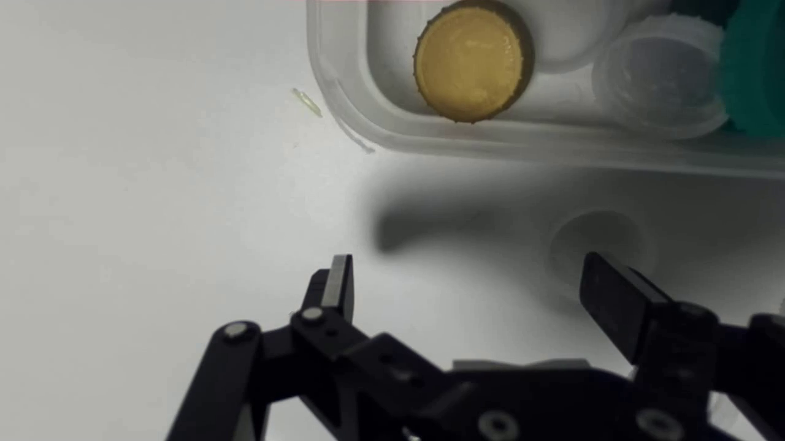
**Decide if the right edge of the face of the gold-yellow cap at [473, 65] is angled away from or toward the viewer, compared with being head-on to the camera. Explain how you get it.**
Normal (right, down, forward): x=-0.32, y=0.45, z=-0.83
Result: toward

